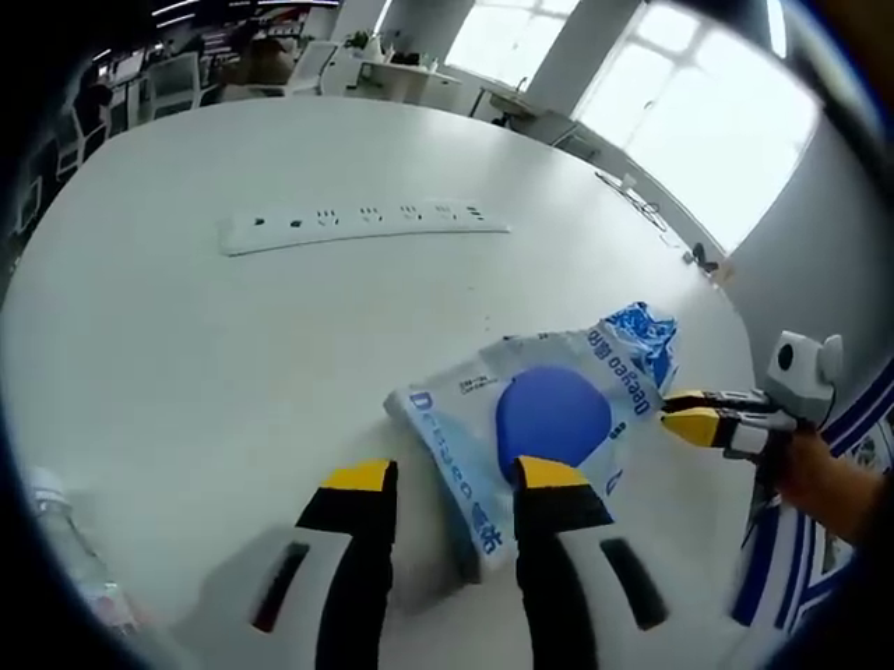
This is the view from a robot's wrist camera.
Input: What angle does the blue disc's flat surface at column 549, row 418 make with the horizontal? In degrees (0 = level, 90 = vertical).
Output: 2 degrees.
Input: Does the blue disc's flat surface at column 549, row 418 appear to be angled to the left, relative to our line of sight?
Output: No.
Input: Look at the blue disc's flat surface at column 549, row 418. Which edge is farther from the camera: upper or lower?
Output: The upper edge.
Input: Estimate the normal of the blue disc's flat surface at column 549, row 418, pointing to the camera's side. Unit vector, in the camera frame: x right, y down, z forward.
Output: [0.37, -0.54, -0.76]
